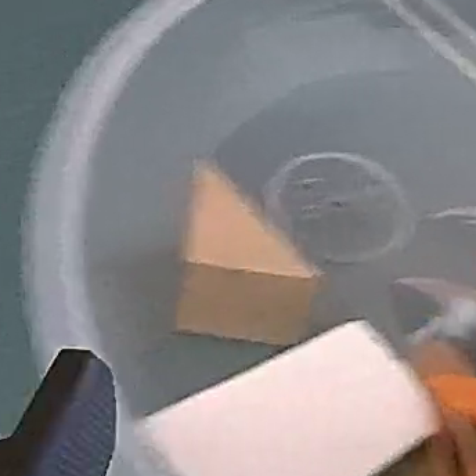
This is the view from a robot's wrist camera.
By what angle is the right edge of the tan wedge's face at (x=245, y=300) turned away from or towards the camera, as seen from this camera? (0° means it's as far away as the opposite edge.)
Towards the camera by 8°
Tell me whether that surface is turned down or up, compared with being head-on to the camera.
Down
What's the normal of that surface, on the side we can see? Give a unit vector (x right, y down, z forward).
[-0.08, 0.77, -0.63]
